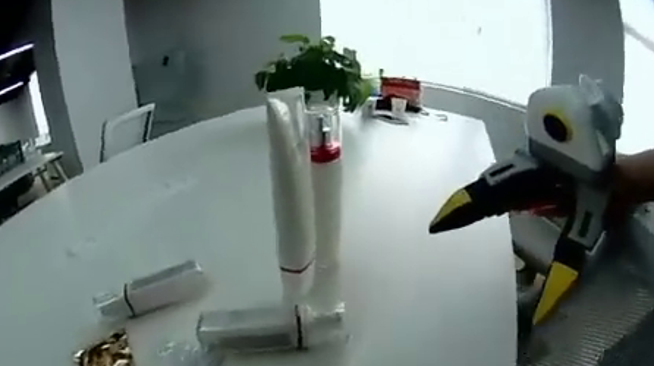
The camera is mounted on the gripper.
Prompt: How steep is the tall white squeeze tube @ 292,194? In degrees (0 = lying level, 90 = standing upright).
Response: 88°

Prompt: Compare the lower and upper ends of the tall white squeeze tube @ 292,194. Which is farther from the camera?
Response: the lower end

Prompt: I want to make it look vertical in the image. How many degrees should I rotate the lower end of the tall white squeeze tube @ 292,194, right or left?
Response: turn it 4° left

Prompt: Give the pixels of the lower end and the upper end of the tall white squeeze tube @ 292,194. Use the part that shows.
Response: 299,301 and 284,89

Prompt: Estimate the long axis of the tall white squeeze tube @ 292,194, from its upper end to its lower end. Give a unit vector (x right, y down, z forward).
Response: x=0.01, y=0.94, z=0.34

